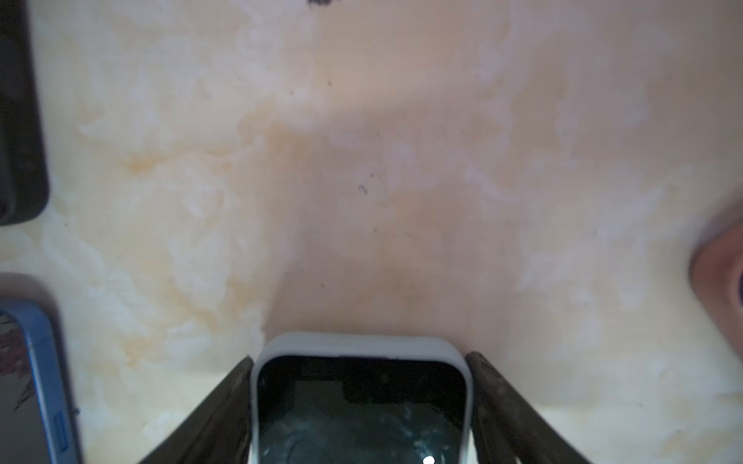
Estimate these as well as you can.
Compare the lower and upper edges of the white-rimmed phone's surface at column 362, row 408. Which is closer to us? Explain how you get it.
Normal (right, down, forward): [0.04, 0.13, -0.99]
Result: Upper.
